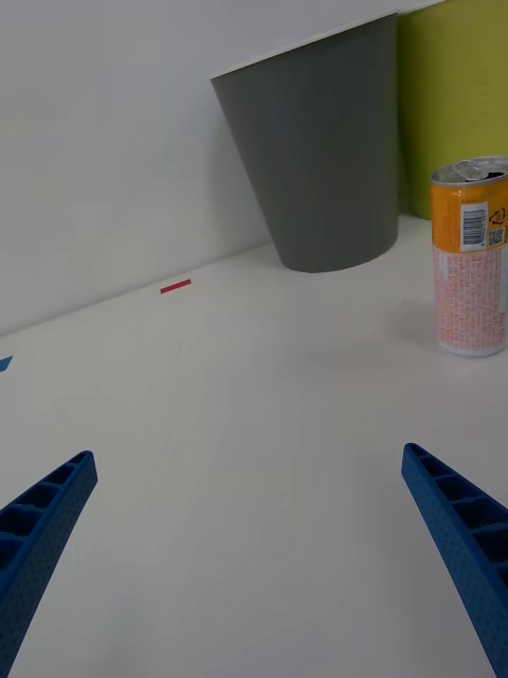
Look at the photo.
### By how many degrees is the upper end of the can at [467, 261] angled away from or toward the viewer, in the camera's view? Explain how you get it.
Ends: upper [466, 159]; lower [467, 356]
Axis, lower to upper (right, down, forward): [-0.27, -0.82, -0.51]
Result: toward by 27 deg

